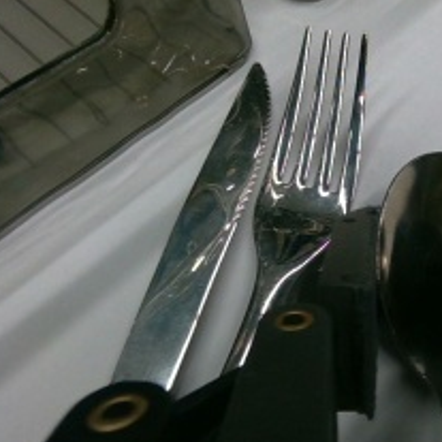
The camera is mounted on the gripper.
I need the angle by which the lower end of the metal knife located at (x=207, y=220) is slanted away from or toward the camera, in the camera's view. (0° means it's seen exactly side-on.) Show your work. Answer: Ends: lower (x=142, y=387); upper (x=267, y=68)
Axis, upper to lower (right, down, forward): [-0.31, 0.87, -0.39]
Result: 25° toward
